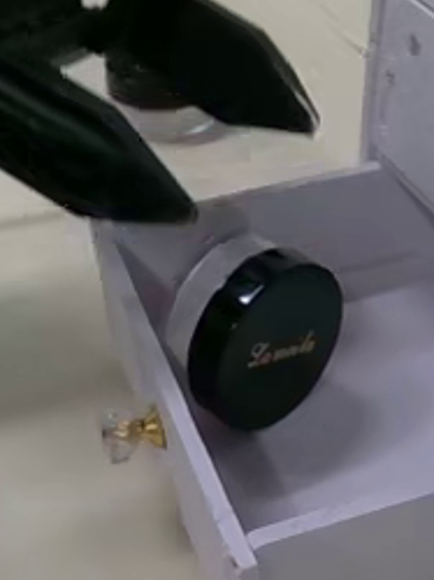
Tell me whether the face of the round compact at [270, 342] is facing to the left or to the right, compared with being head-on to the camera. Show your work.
Normal (right, down, forward): [0.67, 0.41, -0.62]
Result: right
